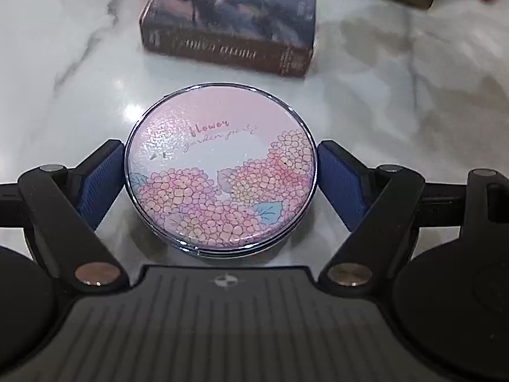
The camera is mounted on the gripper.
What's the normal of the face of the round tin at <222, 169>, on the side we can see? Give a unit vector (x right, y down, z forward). [0.05, -0.39, -0.92]
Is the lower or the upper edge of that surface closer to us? Lower.
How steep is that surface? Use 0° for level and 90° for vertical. 4°.
